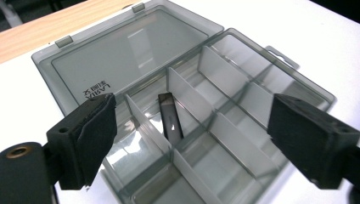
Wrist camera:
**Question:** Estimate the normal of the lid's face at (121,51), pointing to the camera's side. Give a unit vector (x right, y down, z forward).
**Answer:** [0.06, -0.51, -0.86]

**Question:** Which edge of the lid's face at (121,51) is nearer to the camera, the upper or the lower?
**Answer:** lower

